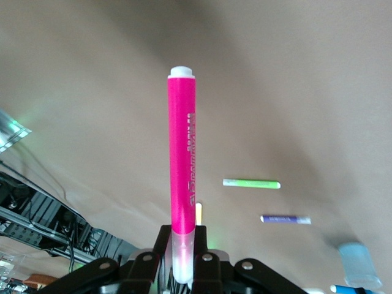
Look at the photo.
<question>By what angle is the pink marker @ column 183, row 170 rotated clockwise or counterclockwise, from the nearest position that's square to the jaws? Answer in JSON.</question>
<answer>{"direction": "clockwise", "degrees": 2}</answer>
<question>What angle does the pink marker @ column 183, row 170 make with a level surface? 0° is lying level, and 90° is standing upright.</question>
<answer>32 deg</answer>
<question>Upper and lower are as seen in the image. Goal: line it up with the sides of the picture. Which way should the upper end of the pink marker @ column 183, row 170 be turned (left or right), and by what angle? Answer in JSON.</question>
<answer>{"turn": "none", "degrees": 0}</answer>
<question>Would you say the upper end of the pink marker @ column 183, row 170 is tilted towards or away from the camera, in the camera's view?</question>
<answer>Towards</answer>
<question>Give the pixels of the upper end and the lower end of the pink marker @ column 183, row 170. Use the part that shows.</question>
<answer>column 182, row 66 and column 183, row 283</answer>
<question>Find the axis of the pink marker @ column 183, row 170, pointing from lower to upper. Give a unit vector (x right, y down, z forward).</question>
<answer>[0.01, -0.96, -0.27]</answer>
